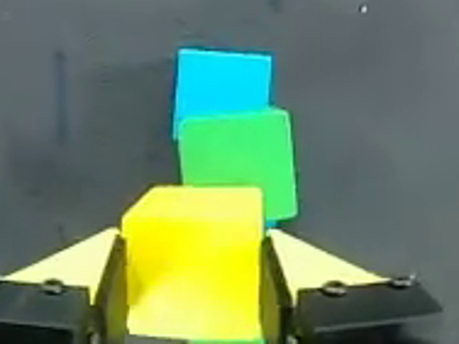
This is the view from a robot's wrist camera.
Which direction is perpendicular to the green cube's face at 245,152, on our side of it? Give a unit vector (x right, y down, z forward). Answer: (0.05, 0.17, -0.98)
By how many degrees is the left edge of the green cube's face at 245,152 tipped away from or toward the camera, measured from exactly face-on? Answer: Toward by 4°
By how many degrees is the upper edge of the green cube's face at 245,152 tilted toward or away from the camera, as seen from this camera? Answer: Toward by 7°
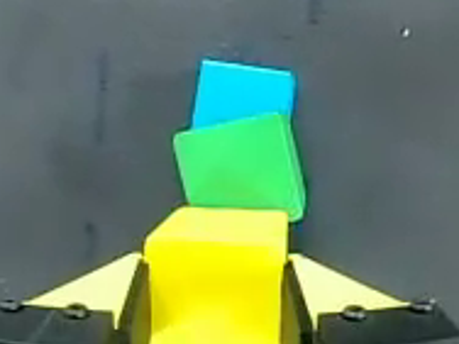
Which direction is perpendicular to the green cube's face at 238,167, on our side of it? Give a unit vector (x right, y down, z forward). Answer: (-0.16, 0.15, -0.98)
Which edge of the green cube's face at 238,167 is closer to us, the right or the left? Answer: Right
